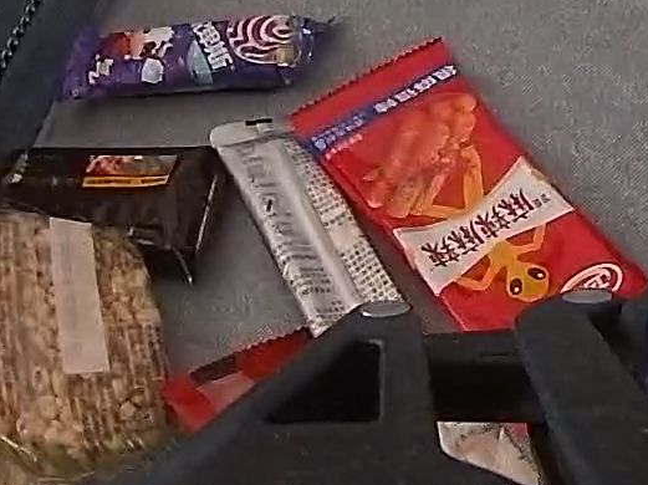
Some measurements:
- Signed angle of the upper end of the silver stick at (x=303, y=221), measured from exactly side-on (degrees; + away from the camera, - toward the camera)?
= 41
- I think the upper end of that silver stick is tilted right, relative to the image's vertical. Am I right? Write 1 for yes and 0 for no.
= 0
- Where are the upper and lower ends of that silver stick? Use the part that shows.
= (x=240, y=110) and (x=372, y=328)
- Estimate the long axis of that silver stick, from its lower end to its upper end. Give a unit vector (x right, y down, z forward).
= (-0.44, -0.65, 0.62)
